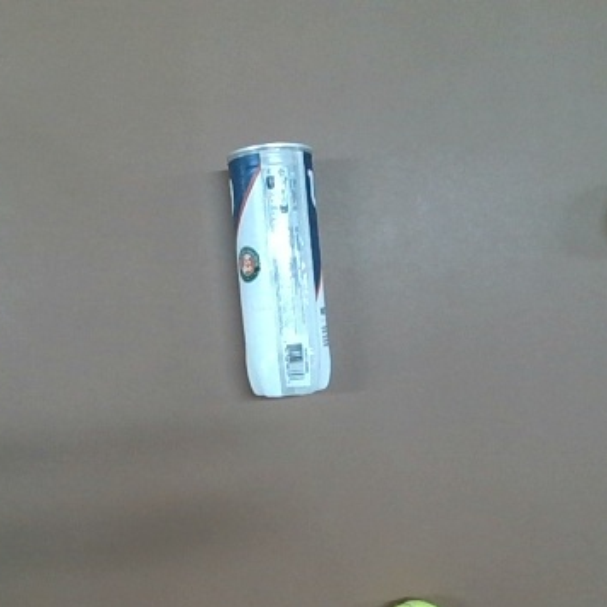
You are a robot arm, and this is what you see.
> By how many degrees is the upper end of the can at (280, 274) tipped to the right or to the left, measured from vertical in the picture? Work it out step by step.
Ends: upper (269, 143); lower (291, 395)
Result: 5 degrees to the left.
